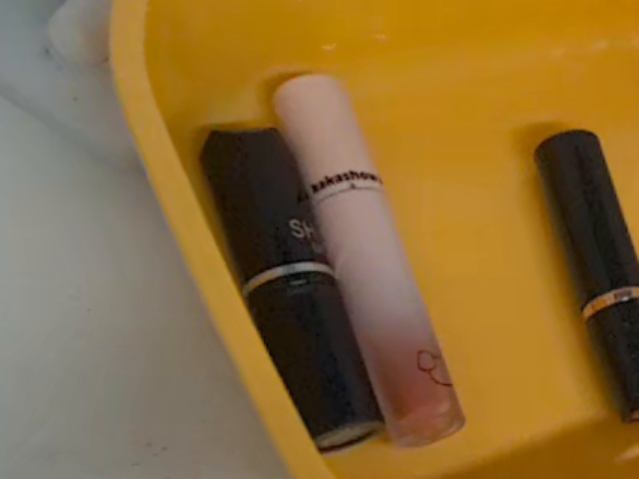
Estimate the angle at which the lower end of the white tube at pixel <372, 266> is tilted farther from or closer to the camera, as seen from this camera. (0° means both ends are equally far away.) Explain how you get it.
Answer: Ends: lower <437, 440>; upper <301, 74>
Axis, upper to lower (right, down, forward): [0.28, 0.88, -0.39]
Result: Closer by 22°
